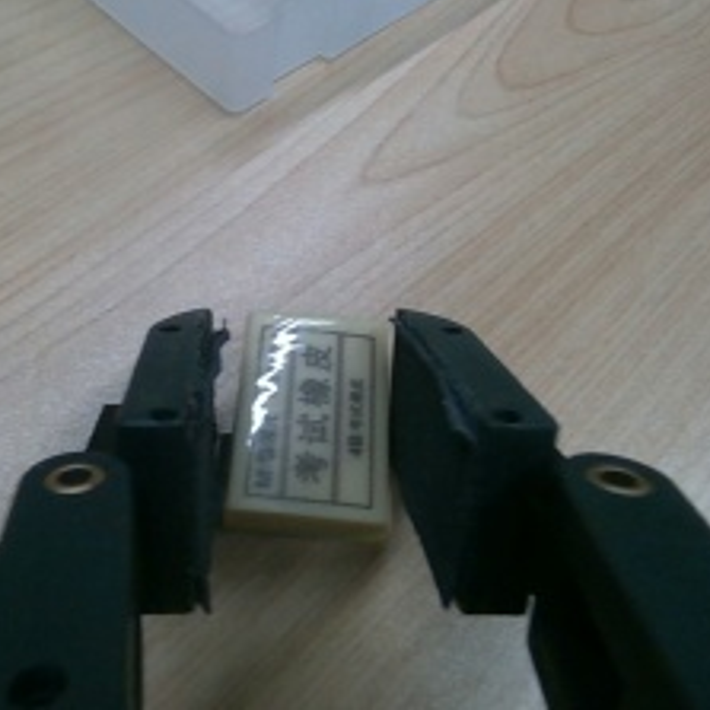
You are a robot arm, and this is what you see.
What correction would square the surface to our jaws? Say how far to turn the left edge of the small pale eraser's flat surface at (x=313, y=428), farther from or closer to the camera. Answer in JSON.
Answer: {"turn": "farther", "degrees": 3}
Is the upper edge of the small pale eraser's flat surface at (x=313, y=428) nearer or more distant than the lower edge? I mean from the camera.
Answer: more distant
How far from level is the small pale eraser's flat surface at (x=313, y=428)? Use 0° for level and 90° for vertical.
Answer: 2 degrees
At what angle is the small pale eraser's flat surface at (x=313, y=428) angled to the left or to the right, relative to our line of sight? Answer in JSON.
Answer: {"direction": "right", "degrees": 9}
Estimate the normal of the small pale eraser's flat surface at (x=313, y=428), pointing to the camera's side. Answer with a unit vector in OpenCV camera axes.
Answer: [0.20, -0.49, -0.85]
